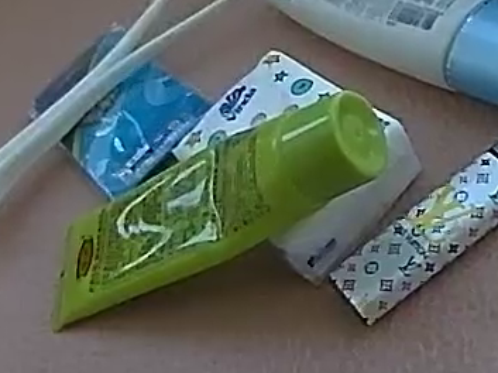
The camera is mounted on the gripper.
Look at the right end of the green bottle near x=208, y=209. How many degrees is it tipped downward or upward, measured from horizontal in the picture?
27° upward

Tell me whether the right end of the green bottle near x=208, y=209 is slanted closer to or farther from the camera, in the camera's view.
closer to the camera

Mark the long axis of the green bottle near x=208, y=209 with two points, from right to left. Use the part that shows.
x=380, y=123 and x=40, y=298

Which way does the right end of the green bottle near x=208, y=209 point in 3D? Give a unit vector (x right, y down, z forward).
(0.68, -0.33, -0.66)

